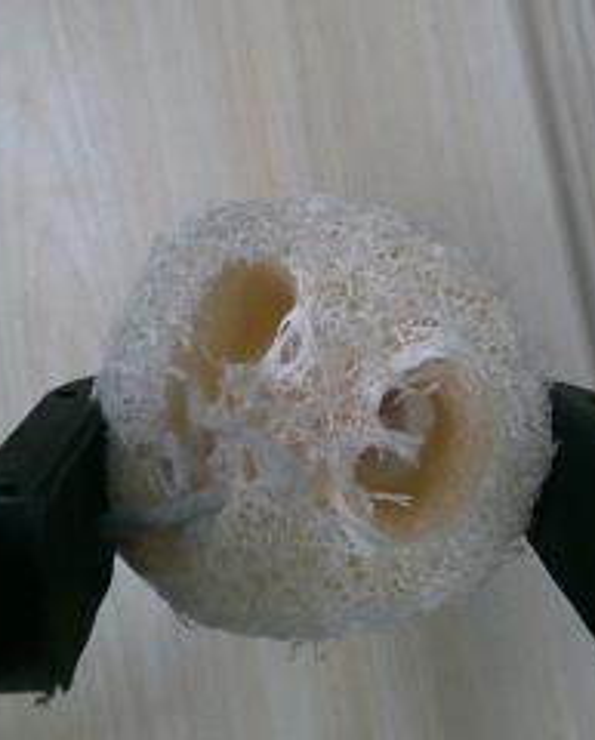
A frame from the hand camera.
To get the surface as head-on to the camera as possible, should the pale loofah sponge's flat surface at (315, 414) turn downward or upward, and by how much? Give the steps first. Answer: Normal (right, down, forward): x=0.00, y=-0.13, z=-0.99
Result: Turn it 4 deg downward
